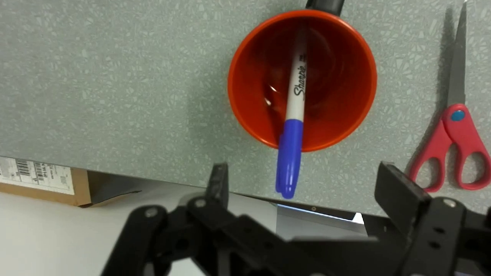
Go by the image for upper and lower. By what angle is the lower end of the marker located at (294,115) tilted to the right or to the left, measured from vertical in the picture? 7 degrees to the left
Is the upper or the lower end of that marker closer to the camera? the lower end
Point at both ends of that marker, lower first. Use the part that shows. (284,198) and (304,28)
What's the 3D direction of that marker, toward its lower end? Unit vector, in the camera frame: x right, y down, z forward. x=-0.15, y=0.94, z=-0.29
